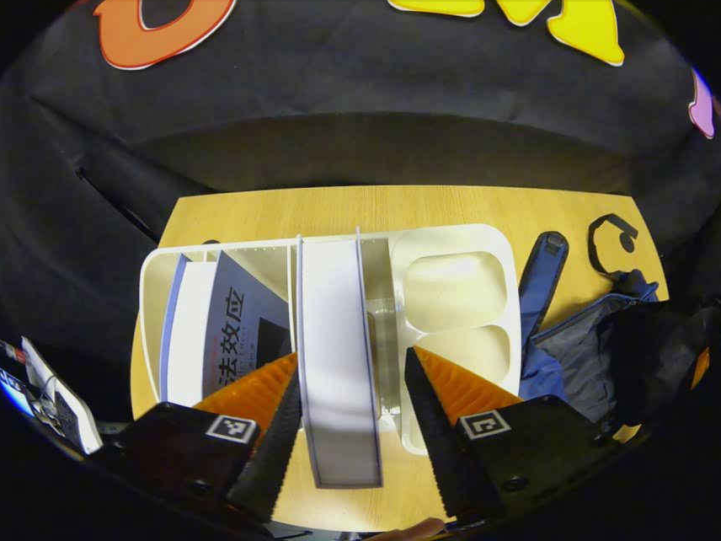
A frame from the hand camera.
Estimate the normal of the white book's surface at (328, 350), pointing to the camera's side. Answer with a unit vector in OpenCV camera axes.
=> (-0.03, -0.41, -0.91)
